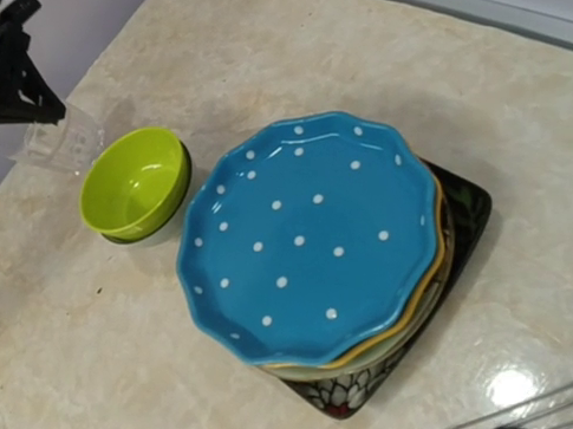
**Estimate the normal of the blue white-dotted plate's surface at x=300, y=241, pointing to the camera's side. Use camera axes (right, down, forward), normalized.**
x=-0.39, y=-0.43, z=-0.81

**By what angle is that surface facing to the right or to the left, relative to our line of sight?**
To the left by 24 deg.

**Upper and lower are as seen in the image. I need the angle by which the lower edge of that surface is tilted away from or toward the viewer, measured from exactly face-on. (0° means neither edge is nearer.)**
Toward the viewer by 25 deg.

